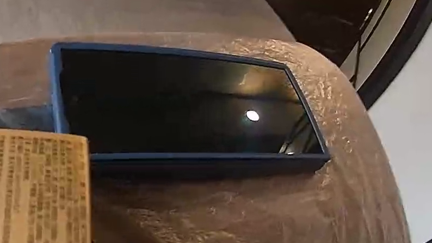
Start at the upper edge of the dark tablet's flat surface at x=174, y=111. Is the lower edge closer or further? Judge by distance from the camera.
closer
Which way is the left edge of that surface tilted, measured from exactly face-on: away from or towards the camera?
towards
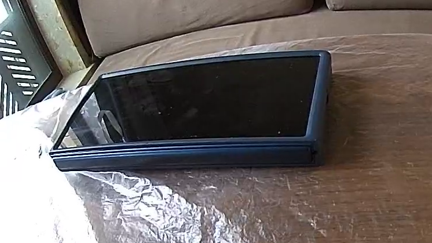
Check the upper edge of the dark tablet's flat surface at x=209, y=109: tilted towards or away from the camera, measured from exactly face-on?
away
